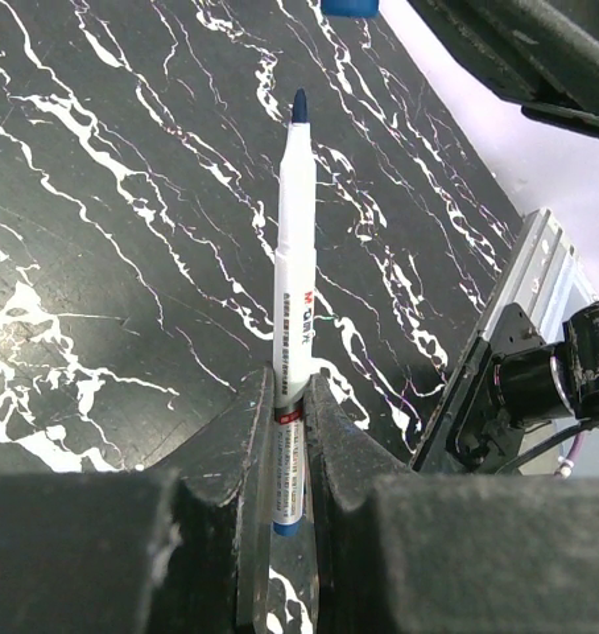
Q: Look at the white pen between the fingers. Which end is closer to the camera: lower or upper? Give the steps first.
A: Ends: upper column 301, row 89; lower column 286, row 534
Axis, lower to upper (right, down, forward): [0.03, -0.90, -0.44]
Result: Upper.
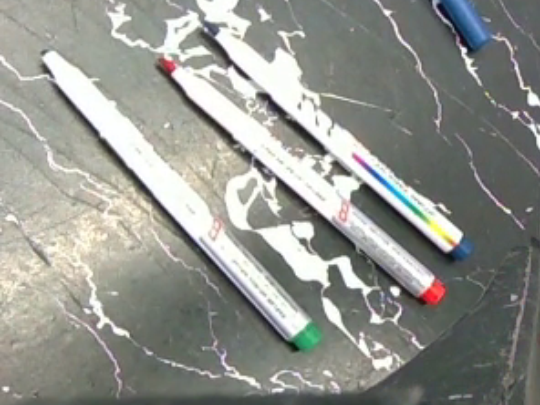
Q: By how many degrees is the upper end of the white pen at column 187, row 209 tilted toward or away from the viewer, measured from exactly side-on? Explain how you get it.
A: Ends: upper column 44, row 51; lower column 312, row 347
Axis, lower to upper (right, down, forward): [-0.63, -0.77, 0.06]
Result: Away by 7 degrees.
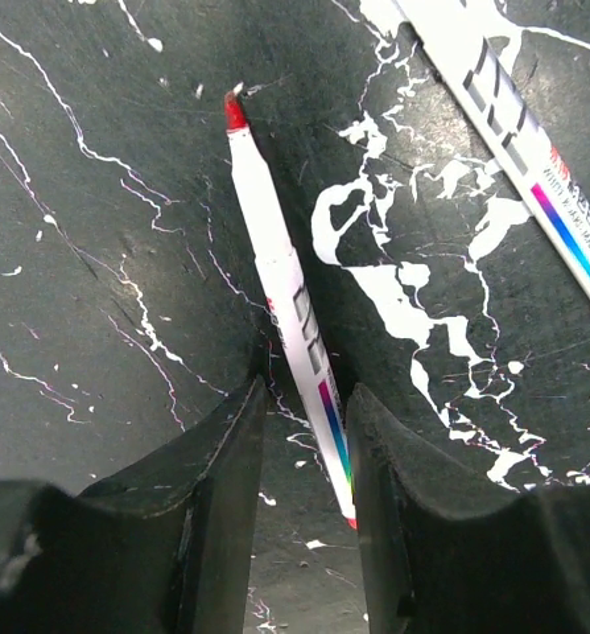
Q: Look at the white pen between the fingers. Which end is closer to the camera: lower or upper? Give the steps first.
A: Ends: upper column 225, row 91; lower column 357, row 527
Axis, lower to upper (right, down, forward): [-0.25, -0.84, -0.47]
Result: Upper.
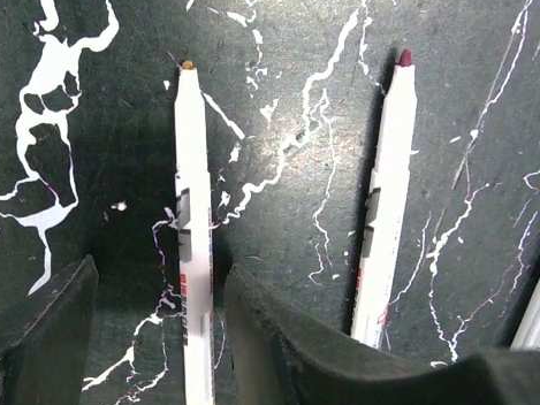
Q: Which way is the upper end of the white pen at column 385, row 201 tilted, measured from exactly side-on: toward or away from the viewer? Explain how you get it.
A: Ends: upper column 406, row 51; lower column 364, row 345
Axis, lower to upper (right, down, forward): [0.03, -0.93, -0.38]
Result: Toward.
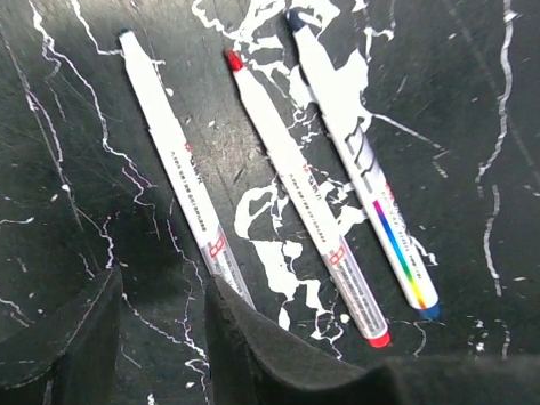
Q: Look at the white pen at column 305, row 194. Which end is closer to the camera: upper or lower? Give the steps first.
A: Ends: upper column 230, row 50; lower column 383, row 346
Axis, lower to upper (right, down, forward): [-0.44, -0.80, -0.41]
Result: Upper.
